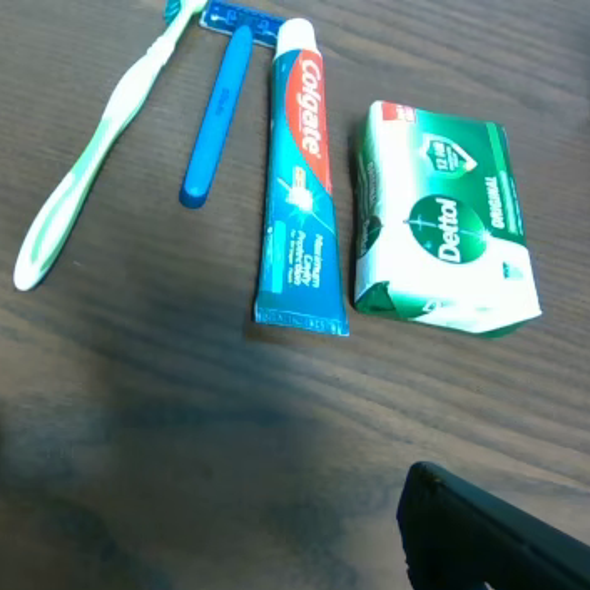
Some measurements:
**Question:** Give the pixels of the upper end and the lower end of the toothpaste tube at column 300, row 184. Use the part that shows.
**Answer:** column 296, row 18 and column 303, row 334

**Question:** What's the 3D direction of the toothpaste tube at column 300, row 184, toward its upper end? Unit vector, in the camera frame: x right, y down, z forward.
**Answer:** (-0.01, -0.92, 0.38)

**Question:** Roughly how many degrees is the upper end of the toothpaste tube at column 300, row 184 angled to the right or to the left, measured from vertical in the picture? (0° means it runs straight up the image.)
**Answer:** Left by 1 degree.

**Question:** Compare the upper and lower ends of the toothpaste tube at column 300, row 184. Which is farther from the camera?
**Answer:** Upper.

